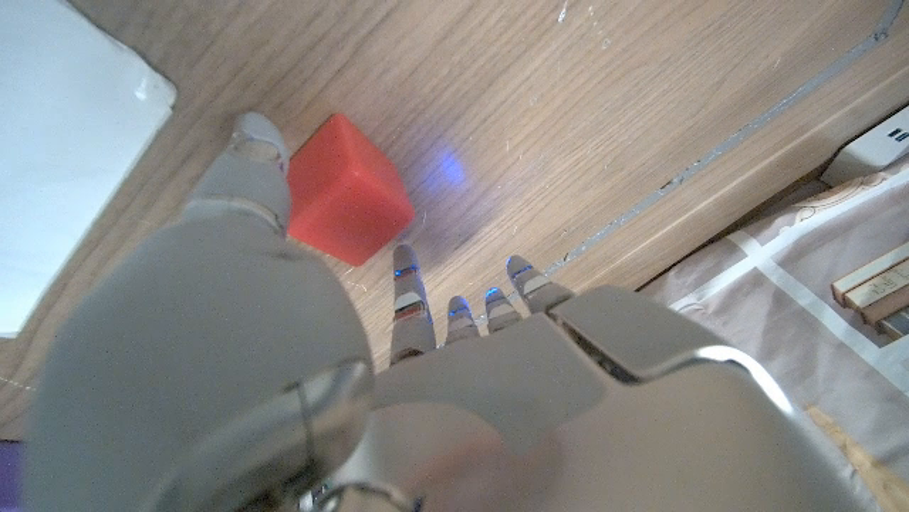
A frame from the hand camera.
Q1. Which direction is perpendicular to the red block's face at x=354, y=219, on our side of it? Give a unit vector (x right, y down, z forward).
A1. [0.37, 0.76, -0.54]

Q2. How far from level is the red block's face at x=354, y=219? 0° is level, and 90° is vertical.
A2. 2 degrees

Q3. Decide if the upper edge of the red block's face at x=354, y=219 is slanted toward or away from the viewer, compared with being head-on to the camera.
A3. Toward

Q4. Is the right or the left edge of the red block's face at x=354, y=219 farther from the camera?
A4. Right

